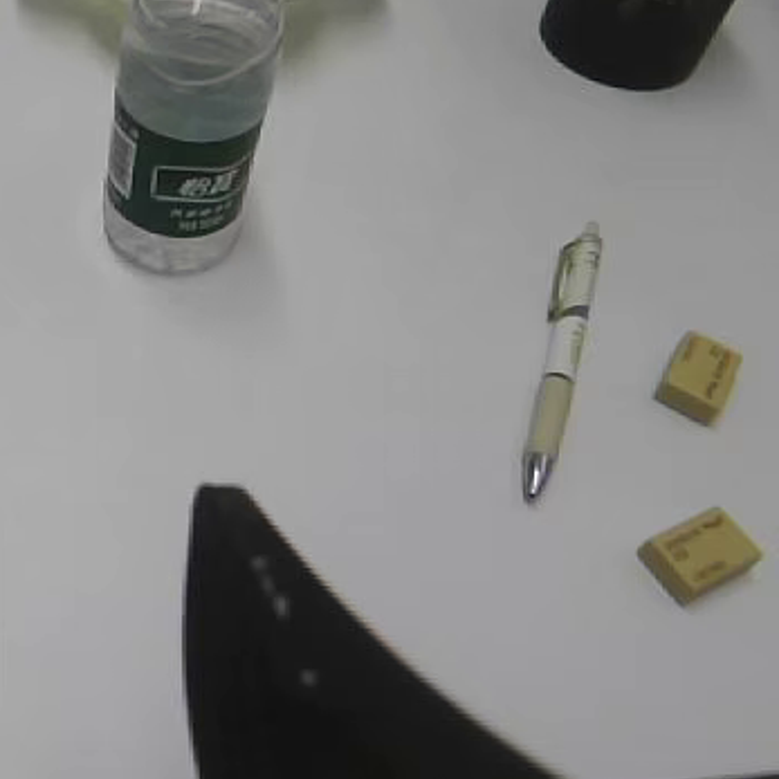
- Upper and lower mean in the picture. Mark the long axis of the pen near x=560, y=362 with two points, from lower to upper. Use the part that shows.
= x=534, y=503 and x=586, y=222
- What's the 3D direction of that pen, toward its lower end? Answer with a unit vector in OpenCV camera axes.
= (-0.23, 0.74, -0.63)
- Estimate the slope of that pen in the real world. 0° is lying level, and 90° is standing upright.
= 1°.
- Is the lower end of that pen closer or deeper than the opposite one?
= Closer.
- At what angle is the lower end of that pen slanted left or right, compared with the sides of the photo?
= 10° left.
